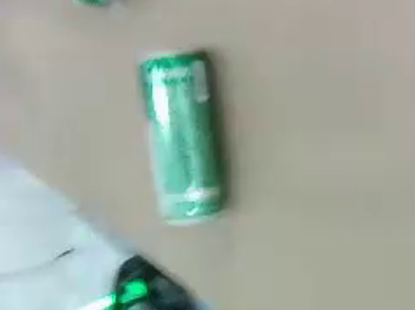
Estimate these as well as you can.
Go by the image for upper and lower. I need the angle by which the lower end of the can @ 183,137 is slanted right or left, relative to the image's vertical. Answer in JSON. {"direction": "right", "degrees": 8}
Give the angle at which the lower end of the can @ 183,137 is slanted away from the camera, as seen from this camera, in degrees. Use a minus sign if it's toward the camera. 2
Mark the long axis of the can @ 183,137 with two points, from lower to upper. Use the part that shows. 195,222 and 172,53
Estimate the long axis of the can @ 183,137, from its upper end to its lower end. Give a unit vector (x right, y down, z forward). [0.13, 0.99, 0.07]
